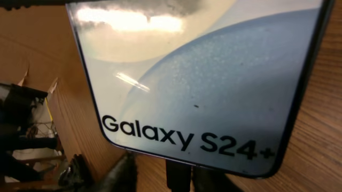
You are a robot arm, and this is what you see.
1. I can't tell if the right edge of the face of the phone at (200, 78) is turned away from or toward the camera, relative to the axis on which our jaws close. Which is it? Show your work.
Normal (right, down, forward): [-0.29, 0.38, -0.88]
Line between the fingertips: [1.00, 0.01, 0.00]
Result: Toward.
